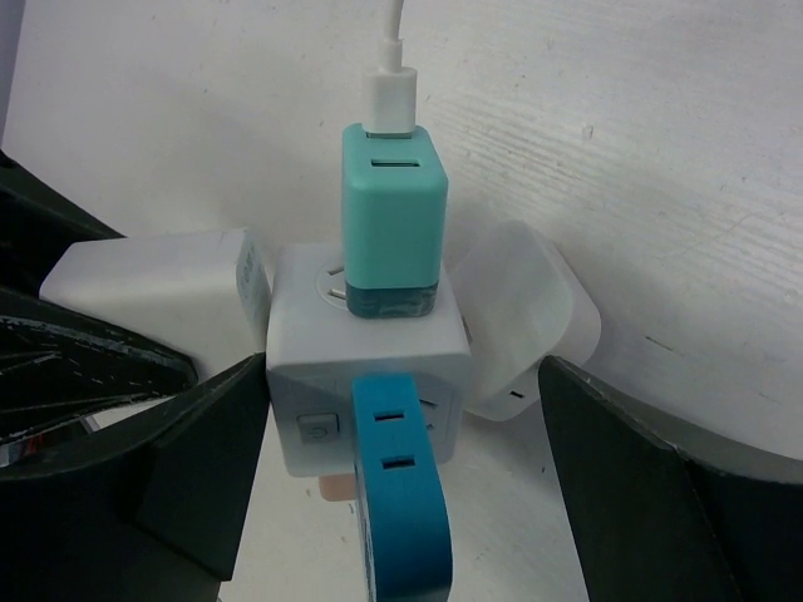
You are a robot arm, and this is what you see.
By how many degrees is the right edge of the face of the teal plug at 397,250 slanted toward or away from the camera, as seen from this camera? 3 degrees away from the camera
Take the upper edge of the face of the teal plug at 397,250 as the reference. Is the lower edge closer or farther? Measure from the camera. Farther
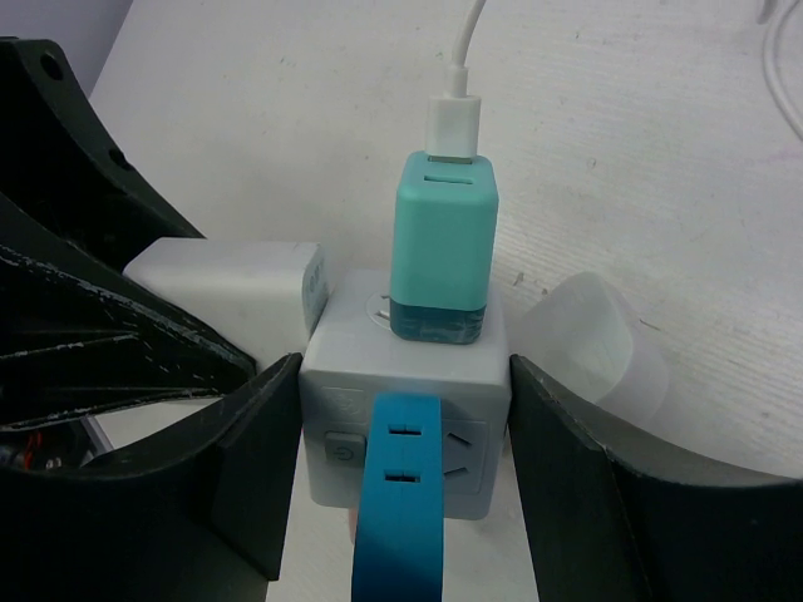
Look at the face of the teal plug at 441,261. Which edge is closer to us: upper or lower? The upper edge
